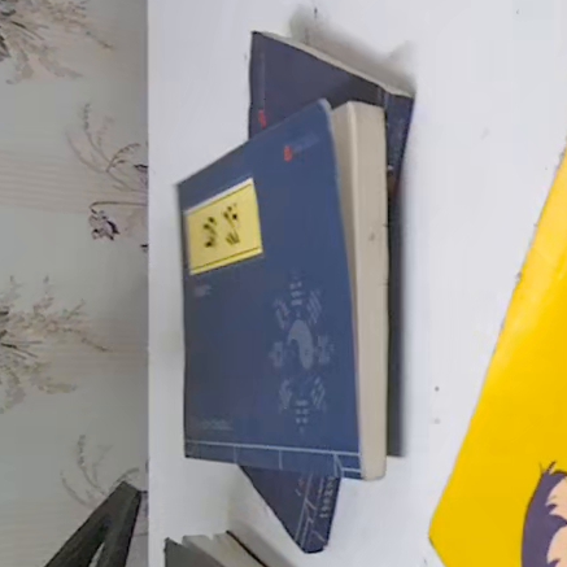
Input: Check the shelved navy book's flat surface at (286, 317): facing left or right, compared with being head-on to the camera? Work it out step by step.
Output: Normal (right, down, forward): (-0.93, 0.02, -0.37)
Result: left
